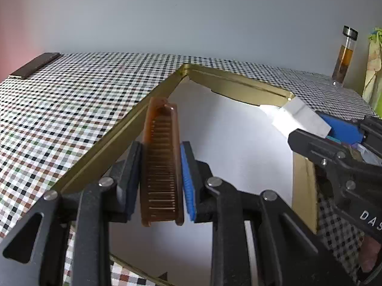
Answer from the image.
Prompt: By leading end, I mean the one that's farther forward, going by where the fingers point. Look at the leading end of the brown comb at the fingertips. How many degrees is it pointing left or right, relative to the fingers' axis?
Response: 0 degrees.

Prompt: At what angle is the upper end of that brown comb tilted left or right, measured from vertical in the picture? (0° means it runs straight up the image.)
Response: 1 degree left.

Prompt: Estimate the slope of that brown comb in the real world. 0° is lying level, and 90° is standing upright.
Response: 14 degrees.

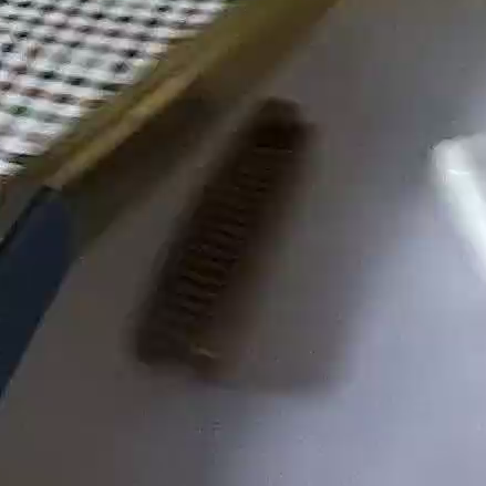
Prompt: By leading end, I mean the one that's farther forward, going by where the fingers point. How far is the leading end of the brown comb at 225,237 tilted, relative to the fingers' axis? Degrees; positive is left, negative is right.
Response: -15

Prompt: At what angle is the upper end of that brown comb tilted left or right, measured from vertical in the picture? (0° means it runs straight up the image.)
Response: 24 degrees right.

